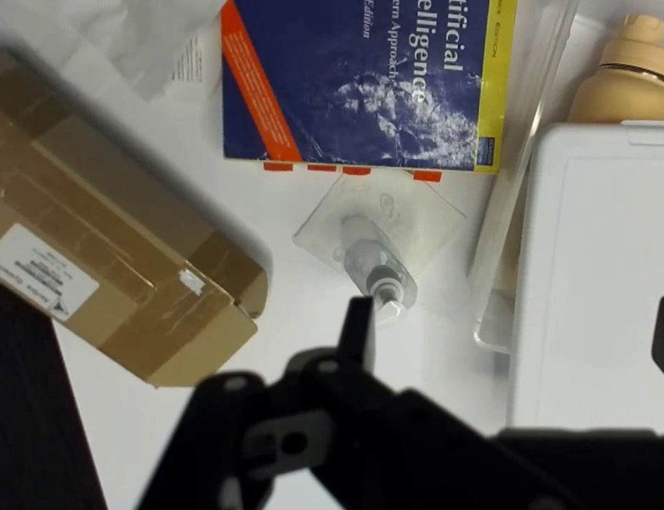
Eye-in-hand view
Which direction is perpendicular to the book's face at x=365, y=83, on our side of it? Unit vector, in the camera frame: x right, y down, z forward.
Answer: [0.05, 0.25, -0.97]
